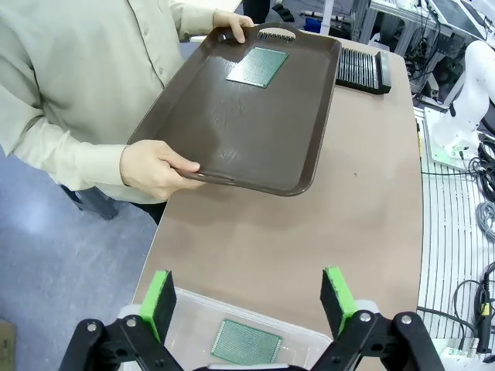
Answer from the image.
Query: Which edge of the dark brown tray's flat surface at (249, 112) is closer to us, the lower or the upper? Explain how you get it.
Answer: Normal (right, down, forward): [-0.12, -0.49, -0.86]
Result: Lower
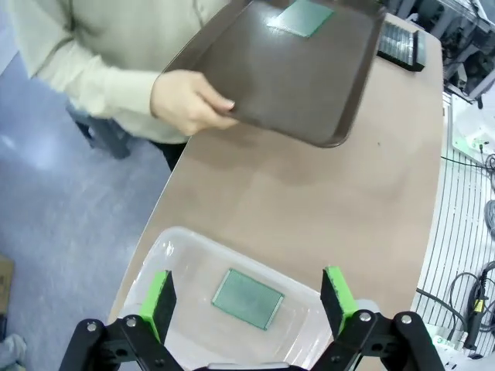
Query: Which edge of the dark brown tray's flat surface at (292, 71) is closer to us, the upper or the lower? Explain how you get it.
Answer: Normal (right, down, forward): [-0.10, -0.37, -0.92]
Result: Lower
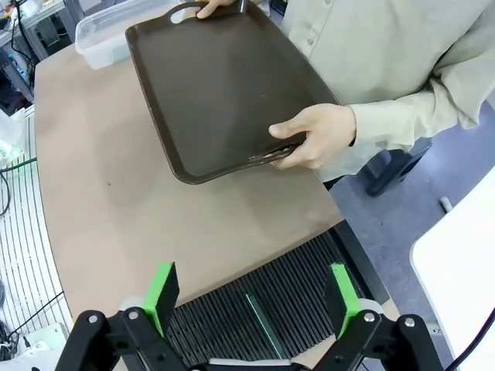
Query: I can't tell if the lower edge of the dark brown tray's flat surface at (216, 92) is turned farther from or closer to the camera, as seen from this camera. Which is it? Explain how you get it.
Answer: Normal (right, down, forward): [0.08, -0.37, -0.92]
Result: Closer
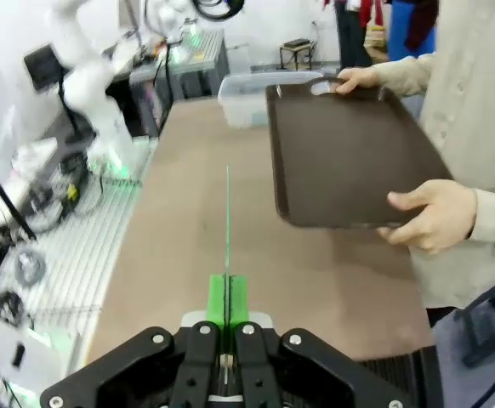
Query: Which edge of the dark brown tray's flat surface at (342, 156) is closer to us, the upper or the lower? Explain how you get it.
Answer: Normal (right, down, forward): [-0.05, -0.69, -0.72]
Result: Lower
